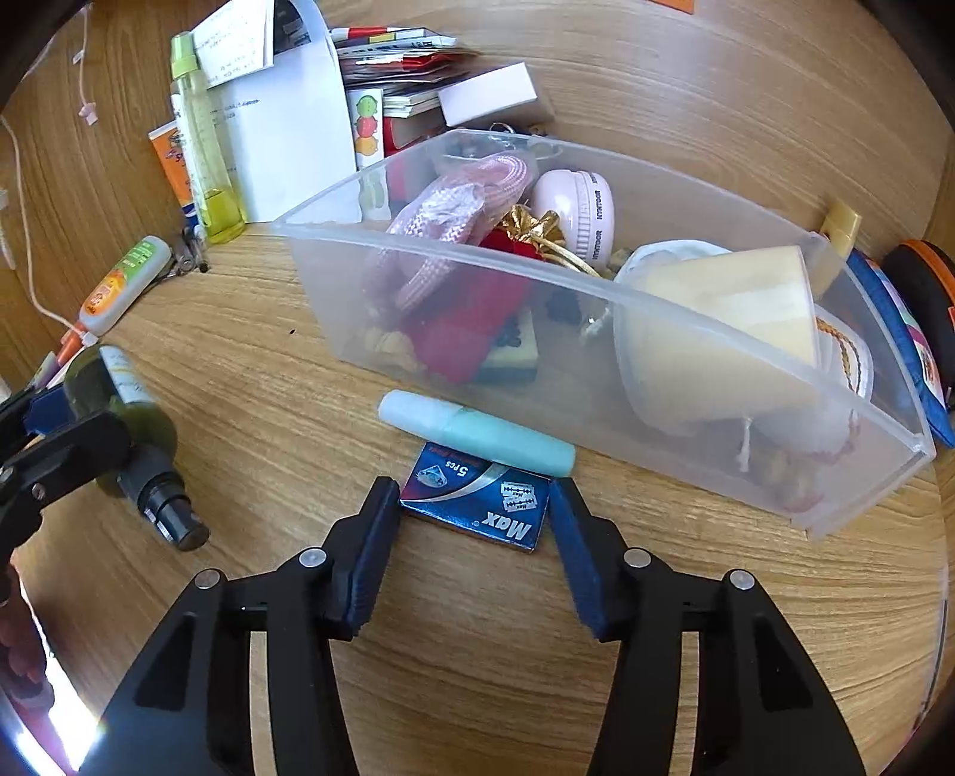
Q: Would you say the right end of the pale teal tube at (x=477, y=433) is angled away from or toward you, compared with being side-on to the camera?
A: Toward me.
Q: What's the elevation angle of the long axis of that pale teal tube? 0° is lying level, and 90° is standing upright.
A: 2°.
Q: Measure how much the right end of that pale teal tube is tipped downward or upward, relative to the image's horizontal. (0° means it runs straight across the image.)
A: 18° downward.
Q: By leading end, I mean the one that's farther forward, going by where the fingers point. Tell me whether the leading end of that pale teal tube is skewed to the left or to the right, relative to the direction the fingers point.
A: To the left.
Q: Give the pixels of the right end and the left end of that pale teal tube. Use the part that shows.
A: (x=573, y=464) and (x=380, y=401)
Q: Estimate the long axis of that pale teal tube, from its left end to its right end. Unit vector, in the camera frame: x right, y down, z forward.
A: x=0.94, y=0.29, z=-0.18
